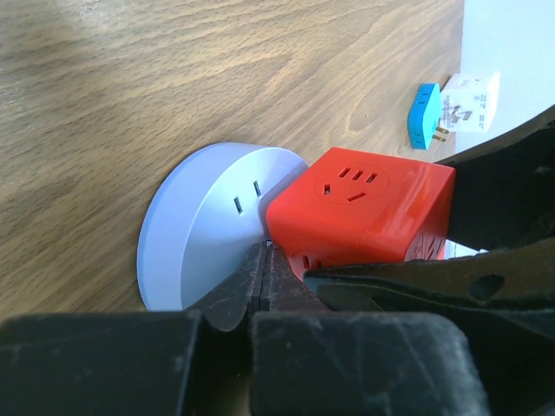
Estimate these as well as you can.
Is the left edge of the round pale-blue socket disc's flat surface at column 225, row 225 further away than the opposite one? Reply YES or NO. NO
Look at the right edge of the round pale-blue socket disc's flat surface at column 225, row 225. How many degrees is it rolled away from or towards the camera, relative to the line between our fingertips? 48 deg away from the camera
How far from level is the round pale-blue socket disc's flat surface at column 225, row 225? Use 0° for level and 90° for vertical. 4 deg
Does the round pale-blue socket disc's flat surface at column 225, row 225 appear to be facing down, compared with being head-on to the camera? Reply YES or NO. YES
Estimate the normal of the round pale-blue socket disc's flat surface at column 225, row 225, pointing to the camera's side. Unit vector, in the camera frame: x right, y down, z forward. x=0.74, y=0.18, z=-0.65
